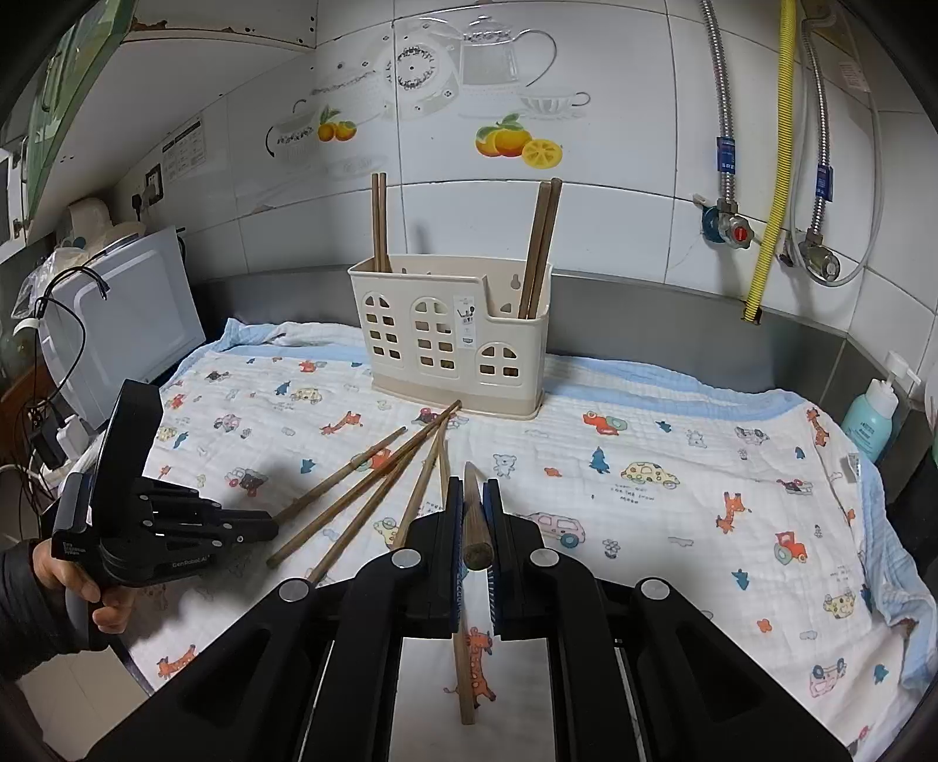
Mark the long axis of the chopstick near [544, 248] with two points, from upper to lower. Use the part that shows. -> [557, 177] and [530, 319]
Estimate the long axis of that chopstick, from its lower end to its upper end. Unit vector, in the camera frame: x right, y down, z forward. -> (-0.02, -0.43, -0.90)
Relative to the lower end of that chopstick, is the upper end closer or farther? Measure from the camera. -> closer
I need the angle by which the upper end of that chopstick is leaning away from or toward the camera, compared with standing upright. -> 31° toward the camera
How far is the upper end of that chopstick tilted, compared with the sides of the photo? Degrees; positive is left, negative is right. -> -11
